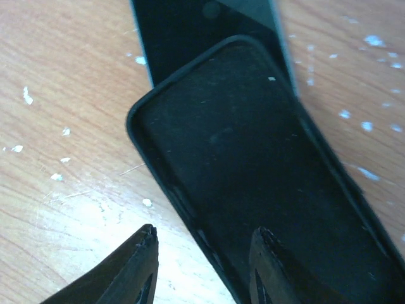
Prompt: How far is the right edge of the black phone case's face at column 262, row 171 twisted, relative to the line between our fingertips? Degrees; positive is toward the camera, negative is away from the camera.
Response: 6

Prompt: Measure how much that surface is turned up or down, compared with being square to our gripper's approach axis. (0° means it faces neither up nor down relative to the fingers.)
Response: 25 degrees up.

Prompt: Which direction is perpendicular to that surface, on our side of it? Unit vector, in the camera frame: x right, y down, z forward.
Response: x=-0.13, y=0.05, z=-0.99

